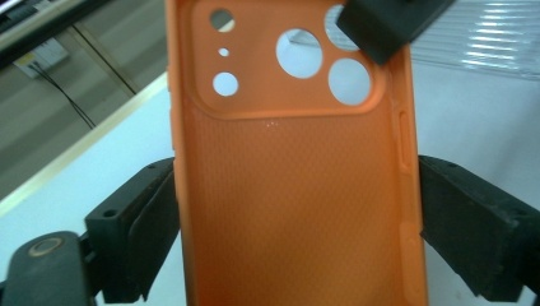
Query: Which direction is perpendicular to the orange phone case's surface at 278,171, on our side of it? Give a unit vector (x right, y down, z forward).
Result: [0.04, -0.09, -1.00]
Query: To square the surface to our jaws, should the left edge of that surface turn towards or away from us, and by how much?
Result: Turn it 2 degrees away from us
